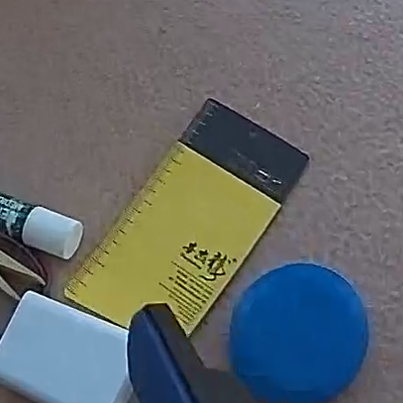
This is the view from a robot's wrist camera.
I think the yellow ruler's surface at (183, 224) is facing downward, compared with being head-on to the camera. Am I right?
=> nope
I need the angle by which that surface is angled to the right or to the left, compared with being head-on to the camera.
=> left by 6°
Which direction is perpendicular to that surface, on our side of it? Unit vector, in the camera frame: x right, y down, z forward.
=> x=-0.07, y=-0.38, z=-0.92
